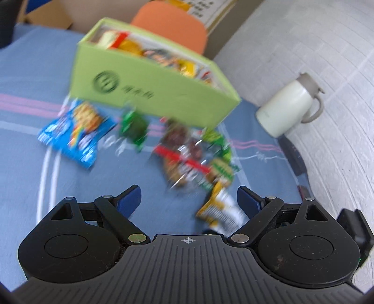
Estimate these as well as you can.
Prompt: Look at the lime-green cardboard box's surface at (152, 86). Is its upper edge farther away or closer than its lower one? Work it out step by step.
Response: Normal (right, down, forward): (0.23, 0.81, -0.53)
Result: closer

